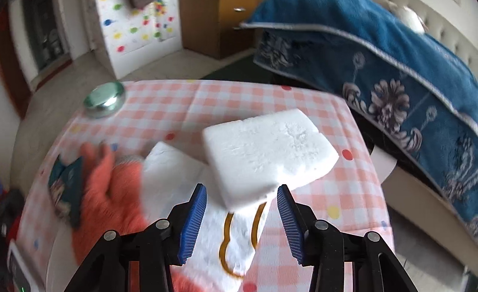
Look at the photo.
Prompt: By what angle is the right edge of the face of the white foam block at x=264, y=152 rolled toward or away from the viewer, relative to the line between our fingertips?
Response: away by 5 degrees

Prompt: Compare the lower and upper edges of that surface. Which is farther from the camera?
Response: upper

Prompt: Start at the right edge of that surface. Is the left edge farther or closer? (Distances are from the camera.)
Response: closer

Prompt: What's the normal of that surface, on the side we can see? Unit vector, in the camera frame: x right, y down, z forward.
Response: [0.09, -0.63, -0.78]

